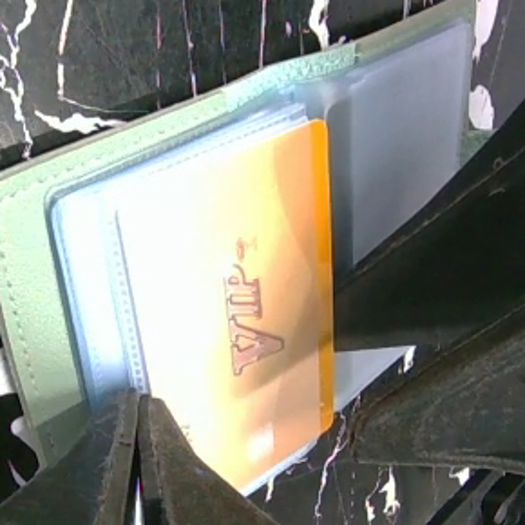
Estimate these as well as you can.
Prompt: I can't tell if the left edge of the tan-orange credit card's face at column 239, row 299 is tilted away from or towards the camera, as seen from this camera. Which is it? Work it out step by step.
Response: Normal (right, down, forward): (0.70, 0.25, -0.67)
Result: towards

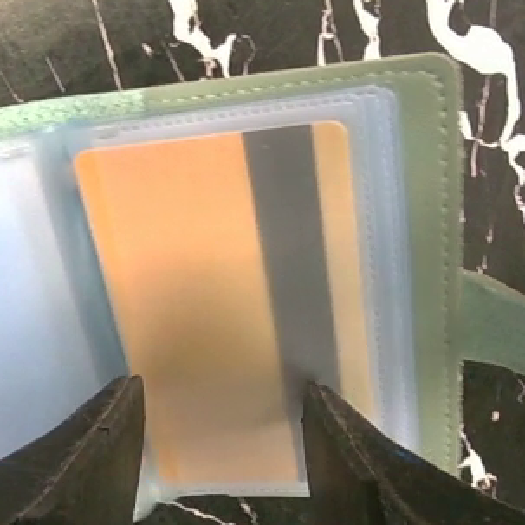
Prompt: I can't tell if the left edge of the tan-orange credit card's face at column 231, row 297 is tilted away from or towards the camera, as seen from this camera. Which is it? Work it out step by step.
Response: Normal (right, down, forward): (-0.12, 0.42, -0.90)
Result: away

